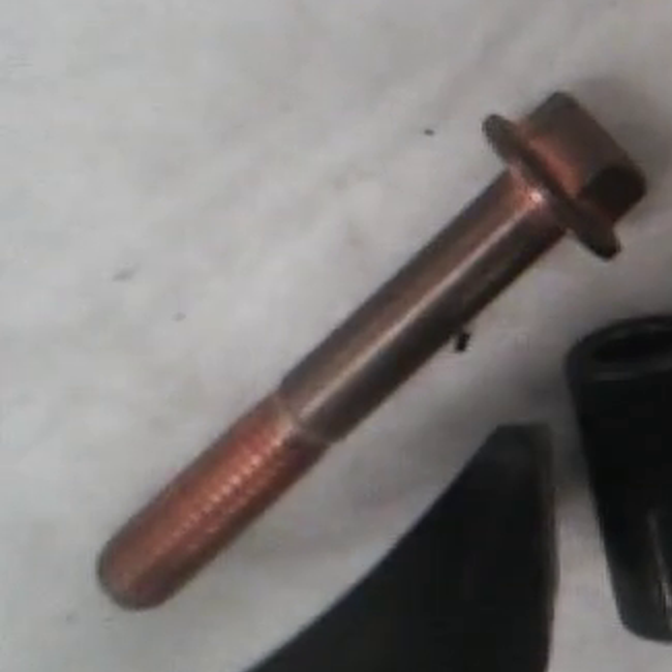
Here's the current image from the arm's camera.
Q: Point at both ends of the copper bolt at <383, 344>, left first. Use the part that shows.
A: <113, 598> and <607, 133>
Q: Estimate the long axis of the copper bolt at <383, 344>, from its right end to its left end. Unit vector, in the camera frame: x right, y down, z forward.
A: (-0.65, 0.65, 0.40)
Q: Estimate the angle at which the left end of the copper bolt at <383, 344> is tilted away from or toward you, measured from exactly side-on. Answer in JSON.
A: {"direction": "away", "degrees": 24}
